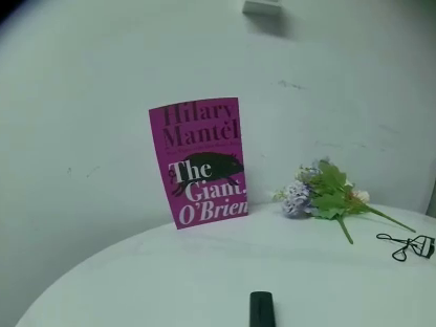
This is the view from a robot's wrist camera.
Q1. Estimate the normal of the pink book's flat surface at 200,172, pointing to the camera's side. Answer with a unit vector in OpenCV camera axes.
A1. [0.08, -0.02, -1.00]

